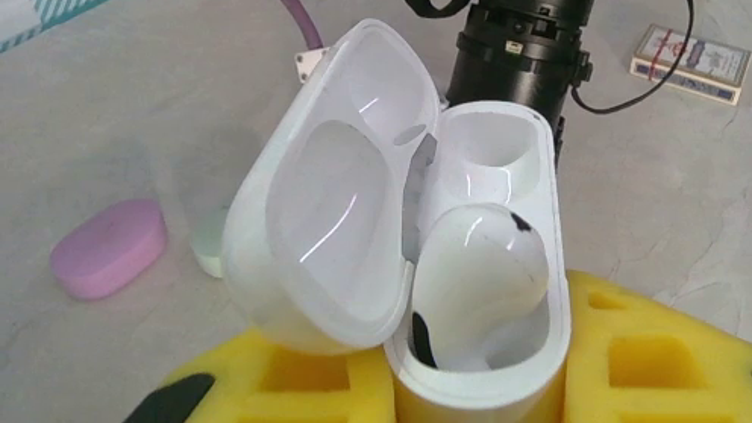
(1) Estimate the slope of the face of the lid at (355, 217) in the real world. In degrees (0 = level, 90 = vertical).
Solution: 48 deg.
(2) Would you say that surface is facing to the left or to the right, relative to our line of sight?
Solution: To the right.
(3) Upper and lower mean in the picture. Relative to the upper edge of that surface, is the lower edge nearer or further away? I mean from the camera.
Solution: Nearer.
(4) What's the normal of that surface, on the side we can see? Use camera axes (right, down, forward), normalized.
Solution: x=0.67, y=-0.46, z=-0.58
